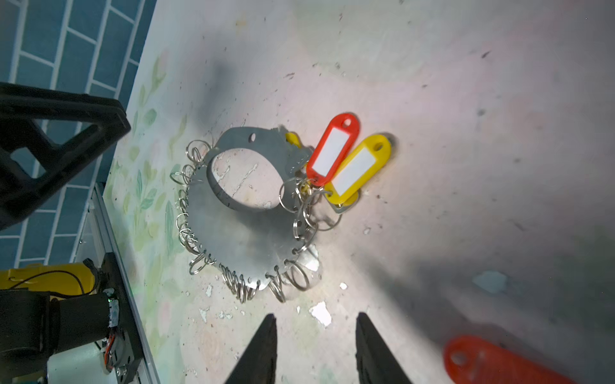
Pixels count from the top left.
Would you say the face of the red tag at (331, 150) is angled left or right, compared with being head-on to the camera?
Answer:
left
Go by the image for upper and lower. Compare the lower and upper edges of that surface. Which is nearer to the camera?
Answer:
the lower edge
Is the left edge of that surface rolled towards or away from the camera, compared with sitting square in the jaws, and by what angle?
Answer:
27 deg away from the camera
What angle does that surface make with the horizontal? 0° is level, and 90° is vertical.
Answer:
8 deg
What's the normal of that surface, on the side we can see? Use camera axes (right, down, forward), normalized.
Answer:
x=-0.47, y=-0.16, z=-0.87
